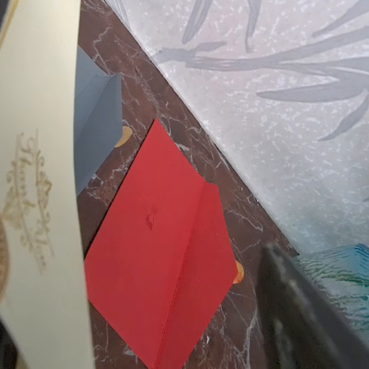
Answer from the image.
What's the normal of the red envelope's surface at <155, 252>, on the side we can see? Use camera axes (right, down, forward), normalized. (0.78, -0.27, -0.57)
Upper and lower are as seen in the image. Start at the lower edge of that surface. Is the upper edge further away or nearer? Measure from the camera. Further away.
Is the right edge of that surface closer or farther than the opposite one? Farther.
